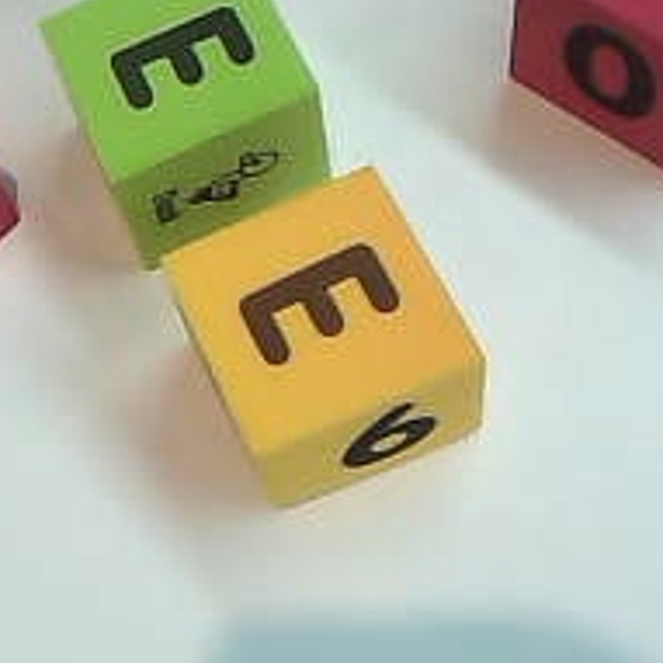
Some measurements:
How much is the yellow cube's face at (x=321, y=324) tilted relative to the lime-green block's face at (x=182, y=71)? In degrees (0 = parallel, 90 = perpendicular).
0 degrees
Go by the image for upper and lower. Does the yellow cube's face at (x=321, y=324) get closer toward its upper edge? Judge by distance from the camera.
No
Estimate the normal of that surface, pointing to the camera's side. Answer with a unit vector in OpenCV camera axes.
(-0.04, -0.35, -0.93)
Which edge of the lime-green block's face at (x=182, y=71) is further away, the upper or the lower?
The upper edge
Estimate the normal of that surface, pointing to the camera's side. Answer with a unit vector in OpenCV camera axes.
(-0.05, -0.36, -0.93)
